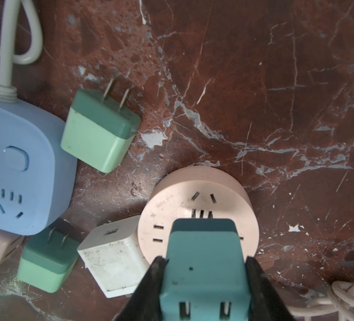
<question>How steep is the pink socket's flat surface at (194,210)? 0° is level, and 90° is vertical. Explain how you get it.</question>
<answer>Normal (right, down, forward): x=-0.15, y=0.31, z=-0.94
Up: x=-0.15, y=0.33, z=-0.93
Result: 1 deg.</answer>
